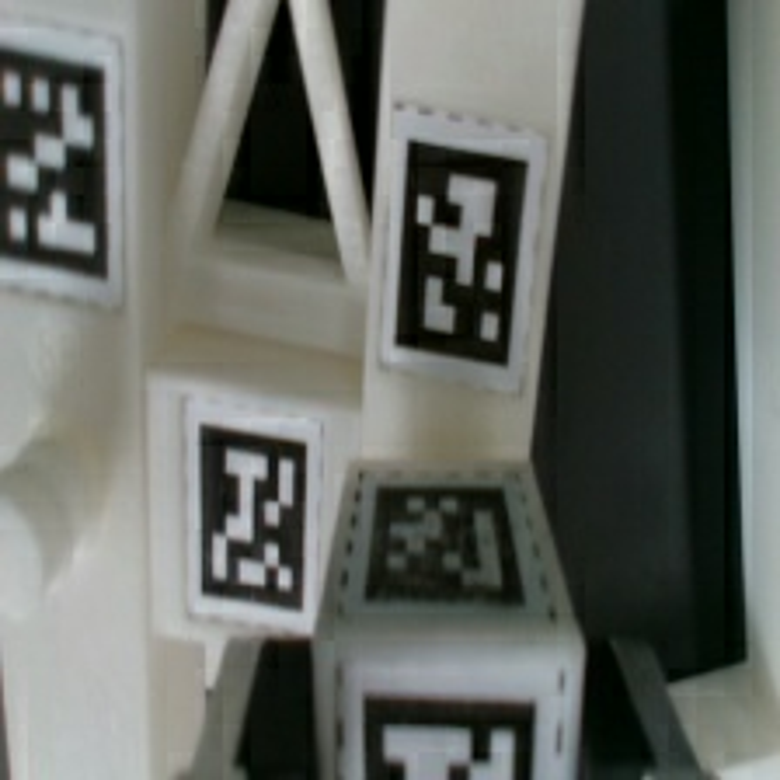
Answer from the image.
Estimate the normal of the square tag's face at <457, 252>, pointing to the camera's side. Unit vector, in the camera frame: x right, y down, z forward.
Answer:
(-0.08, 0.31, -0.95)
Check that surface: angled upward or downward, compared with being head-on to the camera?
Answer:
Down.
